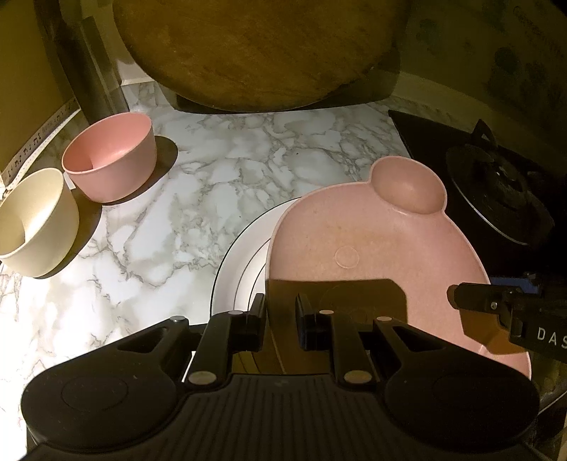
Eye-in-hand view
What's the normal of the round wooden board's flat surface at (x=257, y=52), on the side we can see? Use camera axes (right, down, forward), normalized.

x=0.22, y=0.81, z=-0.54

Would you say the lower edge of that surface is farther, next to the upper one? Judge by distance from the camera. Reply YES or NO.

YES

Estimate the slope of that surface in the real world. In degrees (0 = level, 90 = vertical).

87 degrees.

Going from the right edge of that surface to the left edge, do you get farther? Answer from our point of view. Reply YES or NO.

NO

